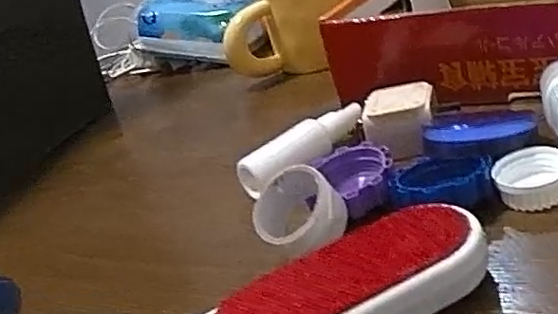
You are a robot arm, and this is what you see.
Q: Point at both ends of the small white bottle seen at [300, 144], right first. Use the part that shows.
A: [364, 112] and [237, 178]
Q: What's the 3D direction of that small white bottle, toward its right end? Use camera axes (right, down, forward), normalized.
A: [0.79, -0.39, 0.48]
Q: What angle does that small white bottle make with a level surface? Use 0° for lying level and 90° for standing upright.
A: 4°
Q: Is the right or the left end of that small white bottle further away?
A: the right end
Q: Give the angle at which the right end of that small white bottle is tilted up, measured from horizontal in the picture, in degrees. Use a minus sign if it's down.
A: 27
